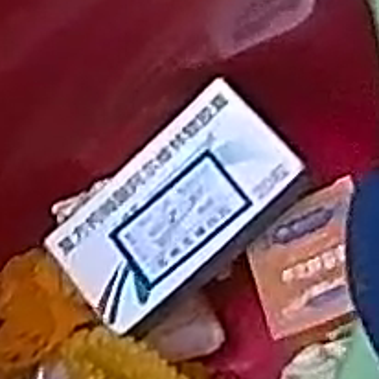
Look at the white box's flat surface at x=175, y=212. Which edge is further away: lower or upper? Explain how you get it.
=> Normal (right, down, forward): [-0.33, -0.22, -0.92]
Result: Upper.
